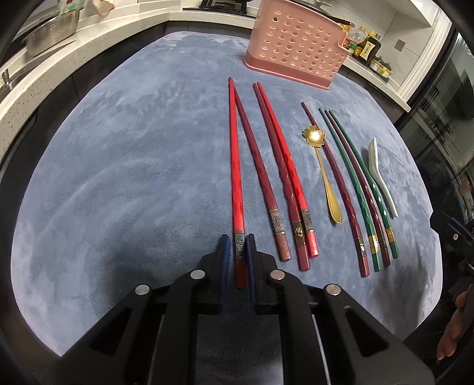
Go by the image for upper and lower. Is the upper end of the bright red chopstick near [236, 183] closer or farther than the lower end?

Farther

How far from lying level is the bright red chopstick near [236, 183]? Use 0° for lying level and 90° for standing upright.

0 degrees

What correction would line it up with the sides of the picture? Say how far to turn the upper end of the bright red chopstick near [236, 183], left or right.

Turn it 3 degrees right

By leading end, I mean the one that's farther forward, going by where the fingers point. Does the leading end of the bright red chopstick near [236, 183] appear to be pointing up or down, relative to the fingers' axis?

Up

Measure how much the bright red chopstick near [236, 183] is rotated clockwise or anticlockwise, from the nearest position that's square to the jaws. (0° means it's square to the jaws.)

4 degrees anticlockwise

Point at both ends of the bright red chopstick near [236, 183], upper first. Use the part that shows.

[231, 77] and [242, 288]

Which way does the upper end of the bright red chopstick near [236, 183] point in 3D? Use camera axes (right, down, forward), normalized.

x=-0.04, y=-0.89, z=0.46

